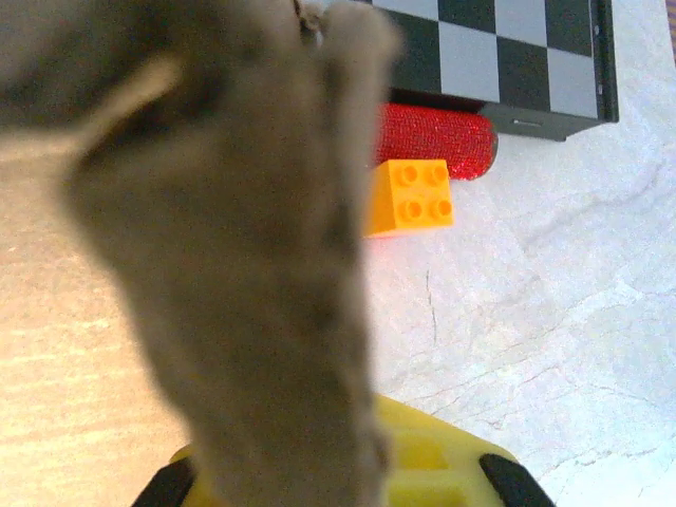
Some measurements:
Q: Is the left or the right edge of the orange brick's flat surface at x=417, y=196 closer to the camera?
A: left
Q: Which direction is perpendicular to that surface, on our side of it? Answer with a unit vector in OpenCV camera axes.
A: x=0.31, y=-0.06, z=-0.95
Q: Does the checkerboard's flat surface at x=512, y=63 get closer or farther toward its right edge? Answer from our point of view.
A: farther
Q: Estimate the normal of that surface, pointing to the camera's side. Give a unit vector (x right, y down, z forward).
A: x=0.38, y=-0.06, z=-0.92
